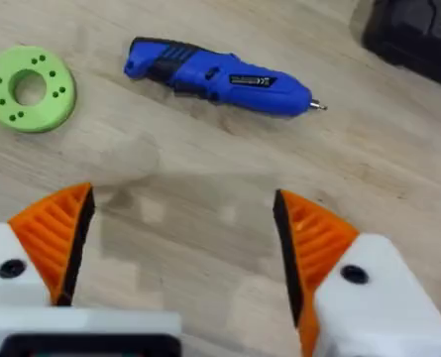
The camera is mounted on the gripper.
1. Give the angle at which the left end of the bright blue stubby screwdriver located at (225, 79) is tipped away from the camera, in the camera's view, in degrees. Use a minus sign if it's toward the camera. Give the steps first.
Ends: left (129, 49); right (325, 110)
Axis, right to left (right, down, forward): [-0.94, -0.27, -0.19]
Result: -8
